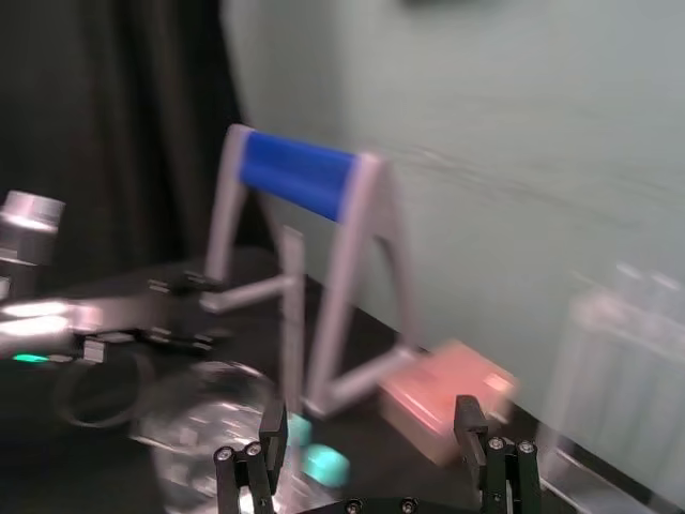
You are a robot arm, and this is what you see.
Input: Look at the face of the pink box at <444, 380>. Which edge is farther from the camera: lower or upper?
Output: Upper
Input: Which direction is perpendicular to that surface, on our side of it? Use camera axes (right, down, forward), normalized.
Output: x=-0.01, y=-0.91, z=-0.41
